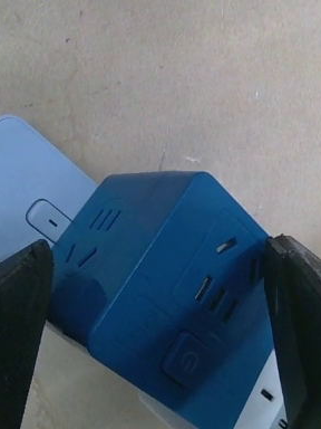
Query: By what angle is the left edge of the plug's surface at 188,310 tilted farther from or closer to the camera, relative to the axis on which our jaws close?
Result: 32 deg closer
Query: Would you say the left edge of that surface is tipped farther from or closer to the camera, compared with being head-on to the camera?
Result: Closer
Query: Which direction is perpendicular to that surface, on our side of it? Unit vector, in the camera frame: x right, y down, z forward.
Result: (0.49, 0.05, -0.87)
